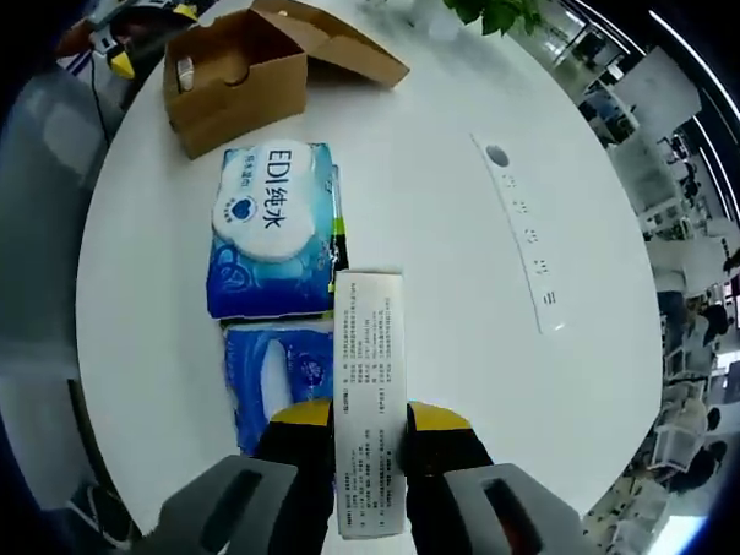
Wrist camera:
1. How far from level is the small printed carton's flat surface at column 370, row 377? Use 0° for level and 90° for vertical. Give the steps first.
Normal (right, down, forward): x=0.11, y=-0.34, z=-0.93
Up: x=0.19, y=-0.24, z=-0.95
Result: 8°
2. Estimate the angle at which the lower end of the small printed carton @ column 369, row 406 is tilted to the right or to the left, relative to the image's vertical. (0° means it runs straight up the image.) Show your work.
Ends: lower column 368, row 538; upper column 369, row 269
Result: 0°
